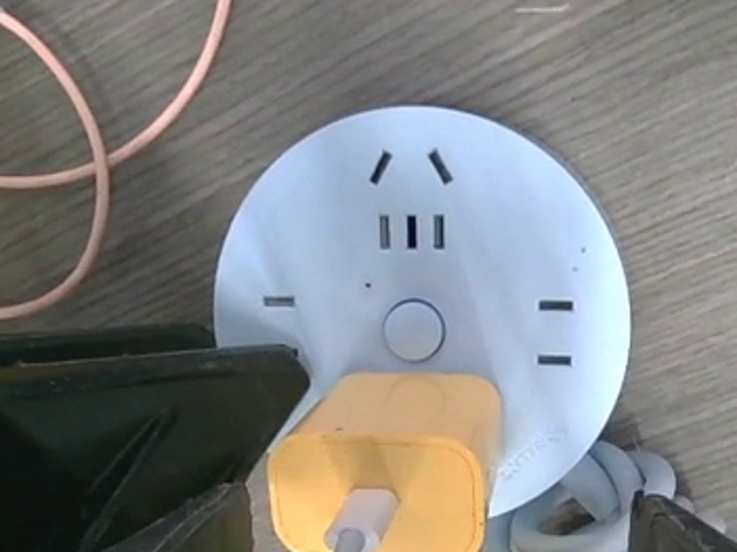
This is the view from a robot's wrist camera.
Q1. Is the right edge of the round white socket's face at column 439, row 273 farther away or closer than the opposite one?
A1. closer

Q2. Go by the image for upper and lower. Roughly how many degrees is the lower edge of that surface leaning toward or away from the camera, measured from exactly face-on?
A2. 6° away from the camera

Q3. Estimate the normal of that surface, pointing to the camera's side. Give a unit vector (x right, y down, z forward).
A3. (-0.26, 0.12, -0.96)

